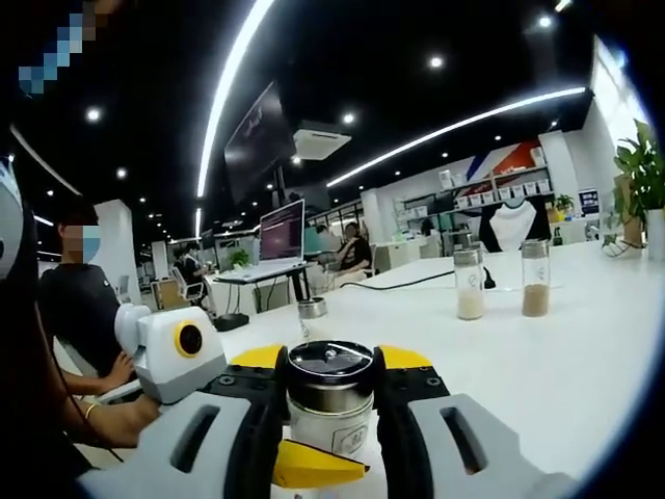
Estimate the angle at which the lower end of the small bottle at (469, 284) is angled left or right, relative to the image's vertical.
5 degrees right.
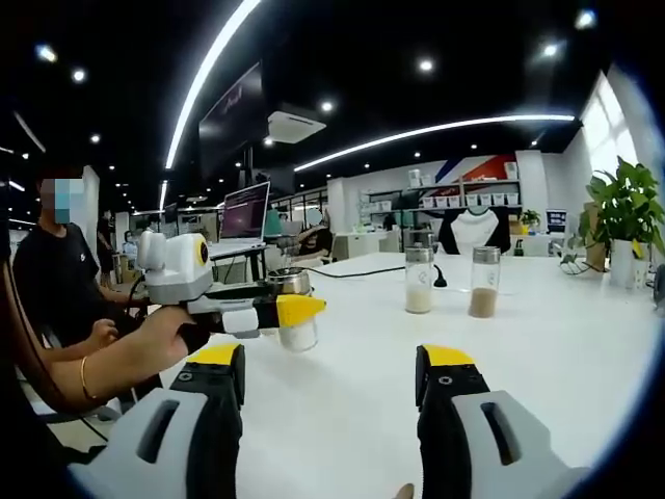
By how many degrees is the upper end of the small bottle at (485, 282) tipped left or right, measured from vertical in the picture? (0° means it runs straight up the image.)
4 degrees right.
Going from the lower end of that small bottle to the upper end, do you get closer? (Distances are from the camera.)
Yes.
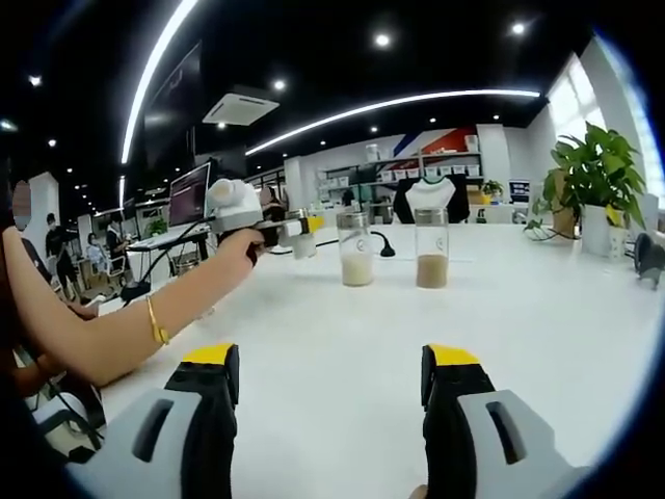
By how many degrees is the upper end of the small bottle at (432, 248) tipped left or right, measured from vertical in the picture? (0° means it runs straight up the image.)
0 degrees.
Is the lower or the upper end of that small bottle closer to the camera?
Upper.
